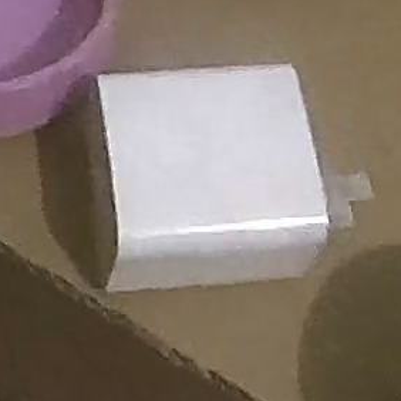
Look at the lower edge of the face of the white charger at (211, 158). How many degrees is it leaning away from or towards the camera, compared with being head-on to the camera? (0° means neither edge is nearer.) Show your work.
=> Normal (right, down, forward): (0.24, -0.43, -0.87)
Result: Towards by 29 degrees
